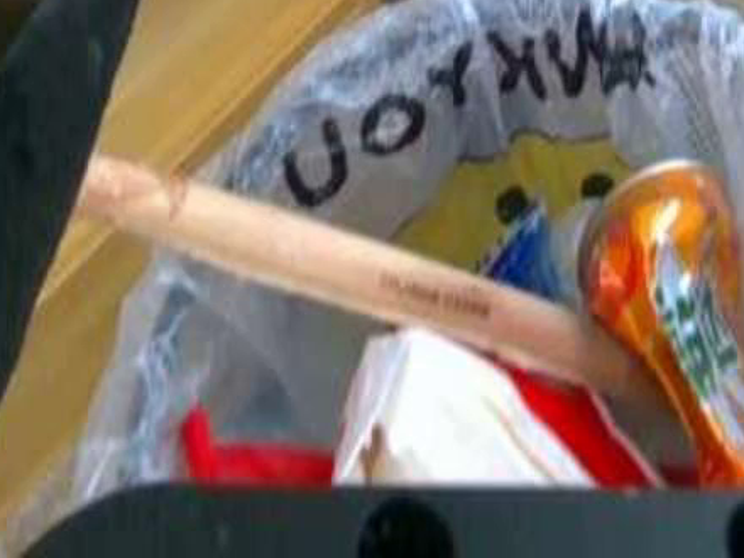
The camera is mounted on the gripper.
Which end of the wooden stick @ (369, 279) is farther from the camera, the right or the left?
Right
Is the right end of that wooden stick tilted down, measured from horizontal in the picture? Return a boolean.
True
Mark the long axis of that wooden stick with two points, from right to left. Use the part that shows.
(659, 372) and (82, 184)
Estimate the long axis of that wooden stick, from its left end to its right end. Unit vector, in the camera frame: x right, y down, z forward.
x=0.95, y=0.23, z=0.23
